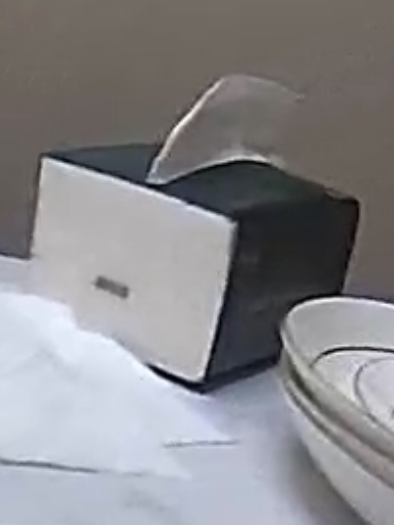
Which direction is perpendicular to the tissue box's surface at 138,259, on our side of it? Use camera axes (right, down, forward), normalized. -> x=-0.44, y=0.11, z=-0.89
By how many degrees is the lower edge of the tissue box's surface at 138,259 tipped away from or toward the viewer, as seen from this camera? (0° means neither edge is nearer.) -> 7 degrees away
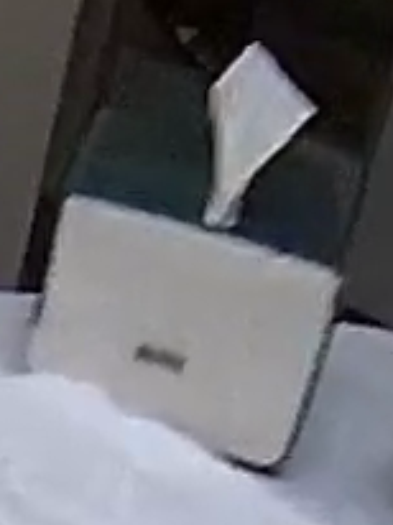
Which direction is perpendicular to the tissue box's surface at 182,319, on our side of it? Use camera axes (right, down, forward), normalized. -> x=-0.06, y=0.27, z=-0.96
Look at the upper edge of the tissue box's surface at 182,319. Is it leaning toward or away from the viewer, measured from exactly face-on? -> toward
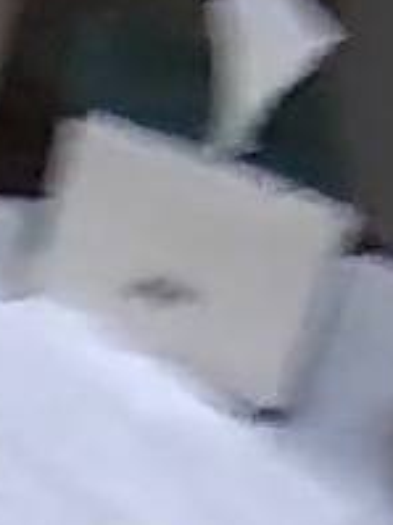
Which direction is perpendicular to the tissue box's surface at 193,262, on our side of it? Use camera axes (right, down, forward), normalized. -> x=-0.05, y=0.32, z=-0.95
